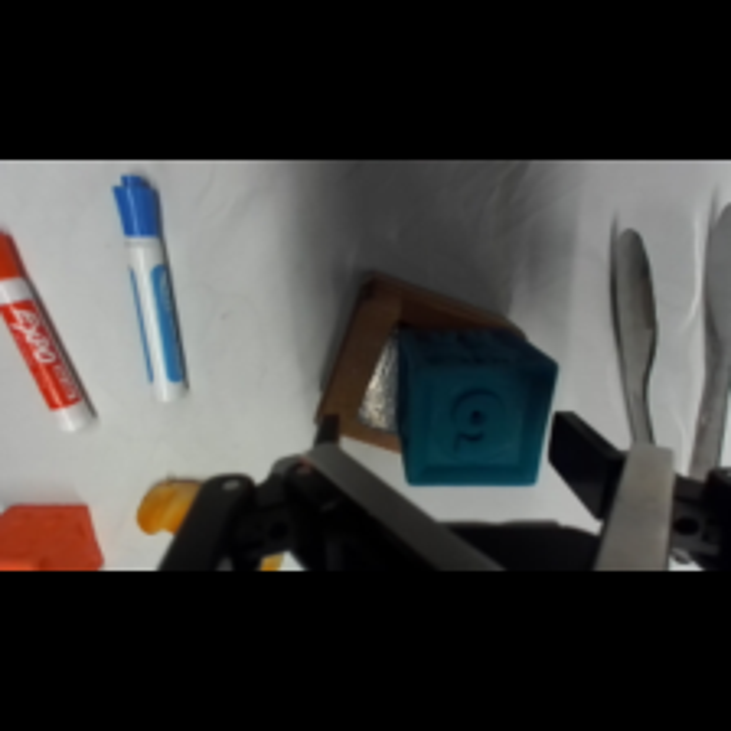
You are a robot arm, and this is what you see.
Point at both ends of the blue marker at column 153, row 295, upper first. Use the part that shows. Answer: column 133, row 177 and column 171, row 400
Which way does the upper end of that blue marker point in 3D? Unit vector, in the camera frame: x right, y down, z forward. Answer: (0.01, -0.95, -0.31)
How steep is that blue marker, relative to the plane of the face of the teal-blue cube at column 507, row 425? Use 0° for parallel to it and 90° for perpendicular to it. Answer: 0 degrees
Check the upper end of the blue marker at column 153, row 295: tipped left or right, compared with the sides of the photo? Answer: Left
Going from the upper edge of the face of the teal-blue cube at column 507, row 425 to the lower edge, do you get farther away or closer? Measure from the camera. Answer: Farther away
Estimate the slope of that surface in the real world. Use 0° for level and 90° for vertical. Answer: 1 degree
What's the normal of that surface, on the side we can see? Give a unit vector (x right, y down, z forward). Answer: (0.00, 0.32, -0.95)
